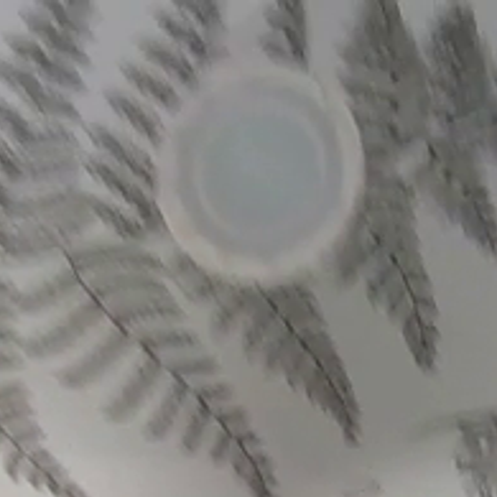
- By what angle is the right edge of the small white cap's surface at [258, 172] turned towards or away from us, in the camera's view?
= 2 degrees towards
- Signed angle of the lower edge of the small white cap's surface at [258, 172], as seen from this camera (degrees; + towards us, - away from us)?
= -3
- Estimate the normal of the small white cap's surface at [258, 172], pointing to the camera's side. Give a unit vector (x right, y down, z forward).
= x=-0.04, y=0.11, z=-0.99
